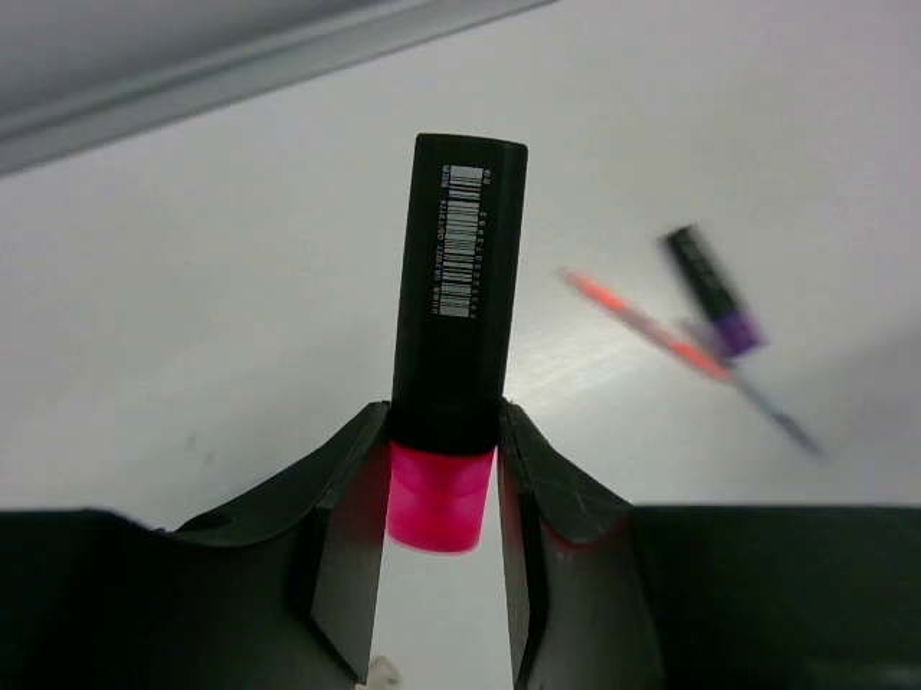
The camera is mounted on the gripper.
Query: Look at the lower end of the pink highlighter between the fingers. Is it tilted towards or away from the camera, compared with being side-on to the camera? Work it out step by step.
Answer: Ends: lower x=430, y=552; upper x=472, y=137
Axis, upper to lower (right, down, forward): x=-0.10, y=0.97, z=0.21
Result: Away.
